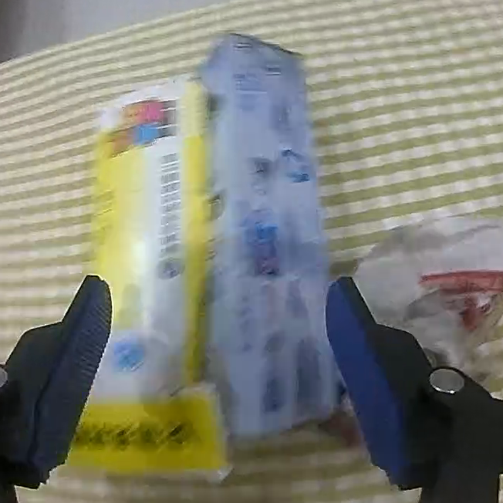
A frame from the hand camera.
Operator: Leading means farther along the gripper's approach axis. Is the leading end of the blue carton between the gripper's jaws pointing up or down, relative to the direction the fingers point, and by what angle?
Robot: 44° up.
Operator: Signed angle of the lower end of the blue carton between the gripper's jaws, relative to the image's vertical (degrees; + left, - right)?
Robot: -3
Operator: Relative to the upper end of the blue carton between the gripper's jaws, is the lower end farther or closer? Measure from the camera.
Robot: Closer.
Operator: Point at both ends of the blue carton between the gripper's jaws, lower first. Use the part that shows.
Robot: (275,436) and (252,32)
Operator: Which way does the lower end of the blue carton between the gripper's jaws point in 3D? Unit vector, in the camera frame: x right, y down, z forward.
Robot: (0.04, 0.93, -0.38)
